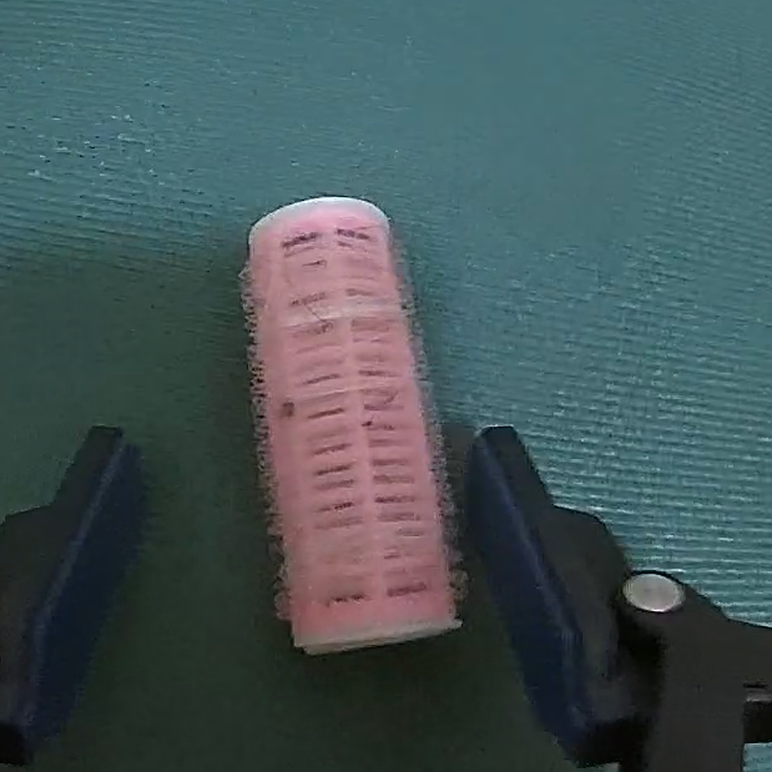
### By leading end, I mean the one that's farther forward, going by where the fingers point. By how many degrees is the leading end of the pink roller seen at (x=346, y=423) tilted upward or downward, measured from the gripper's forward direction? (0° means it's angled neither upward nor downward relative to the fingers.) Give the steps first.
Ends: upper (x=314, y=197); lower (x=377, y=647)
Axis, lower to upper (right, down, forward): (-0.16, -0.95, 0.28)
Fingers: (-0.10, -0.44, 0.89)
Result: Up by 46 degrees

